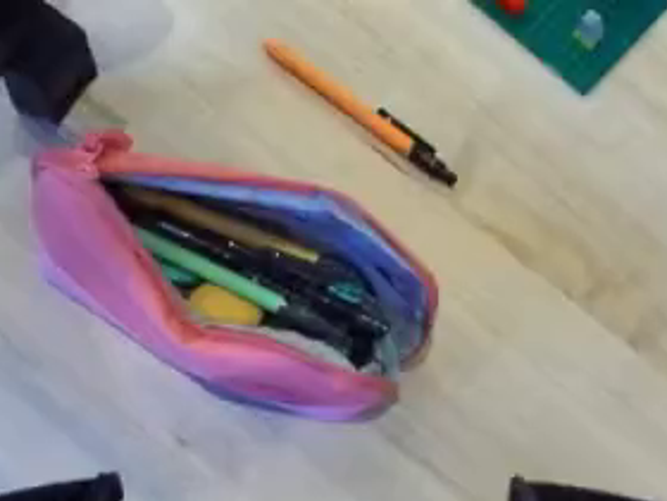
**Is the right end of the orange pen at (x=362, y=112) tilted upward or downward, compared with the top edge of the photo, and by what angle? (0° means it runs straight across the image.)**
35° down

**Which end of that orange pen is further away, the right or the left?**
left

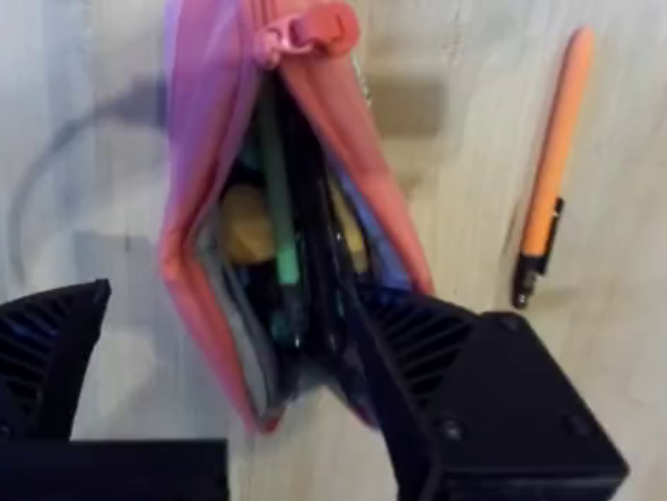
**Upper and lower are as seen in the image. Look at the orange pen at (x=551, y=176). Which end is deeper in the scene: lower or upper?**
lower

